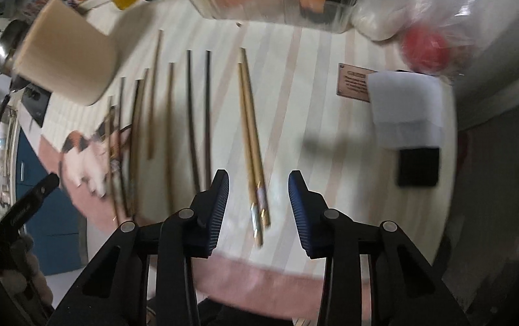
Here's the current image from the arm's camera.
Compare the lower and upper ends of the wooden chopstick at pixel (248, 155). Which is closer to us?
The lower end.
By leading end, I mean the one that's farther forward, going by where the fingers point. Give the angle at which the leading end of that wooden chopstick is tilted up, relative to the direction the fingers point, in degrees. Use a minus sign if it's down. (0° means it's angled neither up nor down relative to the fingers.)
58
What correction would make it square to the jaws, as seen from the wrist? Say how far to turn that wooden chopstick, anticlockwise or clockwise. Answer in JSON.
{"turn": "clockwise", "degrees": 8}
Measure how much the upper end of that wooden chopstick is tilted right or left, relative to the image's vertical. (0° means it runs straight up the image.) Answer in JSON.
{"direction": "left", "degrees": 6}
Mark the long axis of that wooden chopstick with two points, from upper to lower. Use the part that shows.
(239, 63) and (259, 247)
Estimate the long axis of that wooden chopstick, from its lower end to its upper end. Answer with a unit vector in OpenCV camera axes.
(-0.12, -0.99, 0.10)
